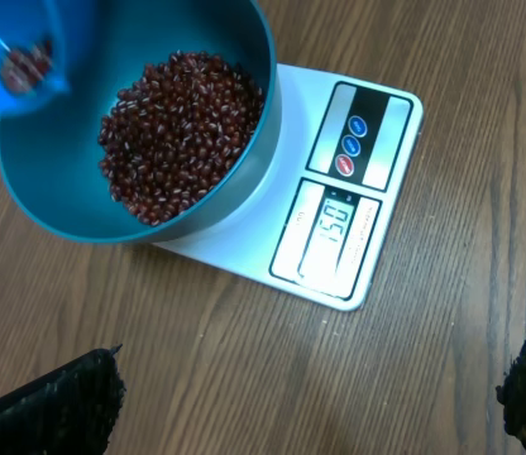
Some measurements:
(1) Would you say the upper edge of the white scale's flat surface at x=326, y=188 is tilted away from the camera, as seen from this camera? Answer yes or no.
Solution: Yes
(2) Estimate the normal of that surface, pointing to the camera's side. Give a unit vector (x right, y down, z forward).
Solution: x=-0.26, y=-0.20, z=-0.94
